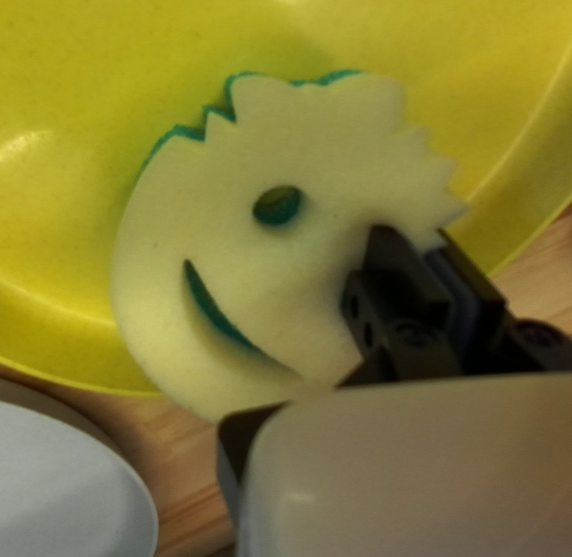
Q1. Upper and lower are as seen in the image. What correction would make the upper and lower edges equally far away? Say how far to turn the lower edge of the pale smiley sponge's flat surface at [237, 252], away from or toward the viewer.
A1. turn it 18 deg toward the viewer

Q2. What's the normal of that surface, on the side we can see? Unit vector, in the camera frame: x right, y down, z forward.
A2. (0.15, 0.35, -0.92)

